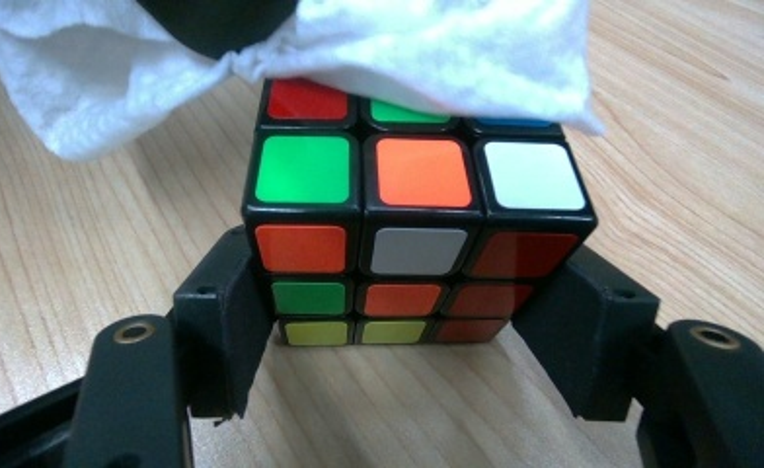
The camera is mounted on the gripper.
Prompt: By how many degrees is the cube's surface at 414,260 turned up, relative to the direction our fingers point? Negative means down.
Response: -34

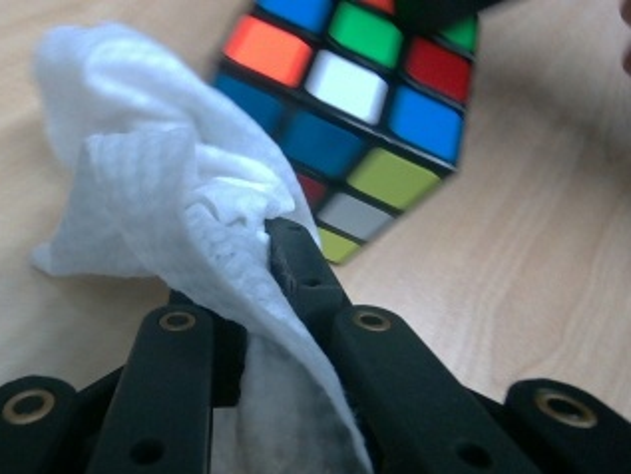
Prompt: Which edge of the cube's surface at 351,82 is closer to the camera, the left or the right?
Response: Left

